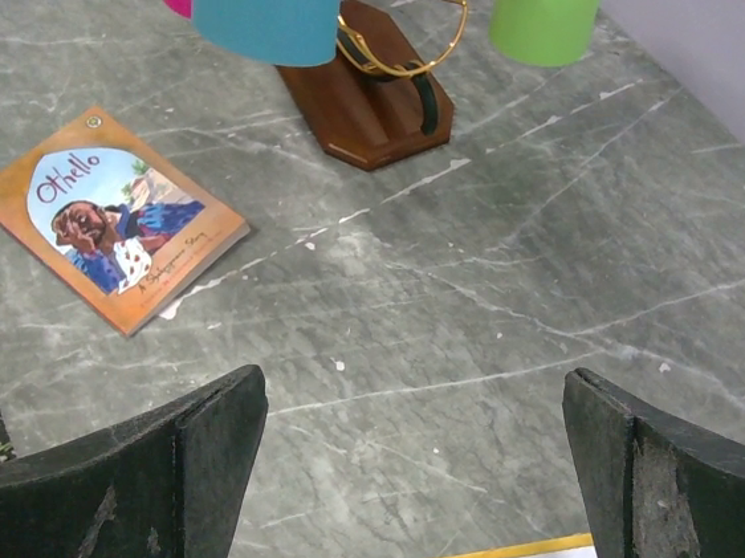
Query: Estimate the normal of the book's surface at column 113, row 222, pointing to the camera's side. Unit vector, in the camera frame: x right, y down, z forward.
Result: (-0.06, -0.44, -0.90)
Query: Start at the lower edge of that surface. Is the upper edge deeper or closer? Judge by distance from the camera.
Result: Deeper
